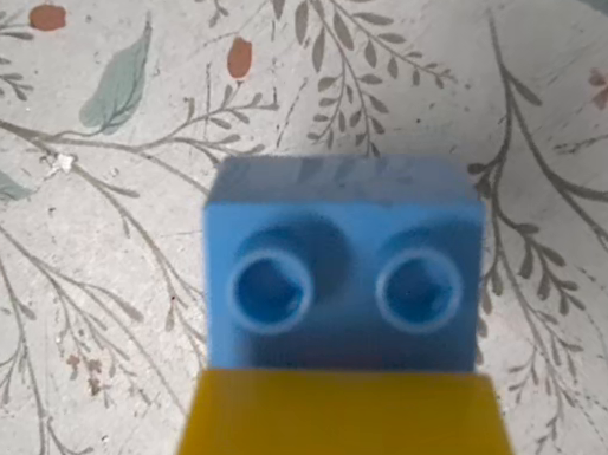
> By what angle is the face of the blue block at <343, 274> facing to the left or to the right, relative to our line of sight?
0°
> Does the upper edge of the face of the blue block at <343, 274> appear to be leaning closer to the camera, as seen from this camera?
yes
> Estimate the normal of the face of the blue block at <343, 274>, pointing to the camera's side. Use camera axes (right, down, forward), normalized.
x=-0.04, y=0.23, z=-0.97
